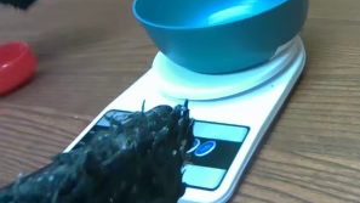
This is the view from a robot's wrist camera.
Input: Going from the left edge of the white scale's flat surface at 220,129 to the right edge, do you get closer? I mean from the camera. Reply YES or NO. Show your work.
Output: Normal (right, down, forward): (-0.33, -0.70, -0.63)
Result: YES
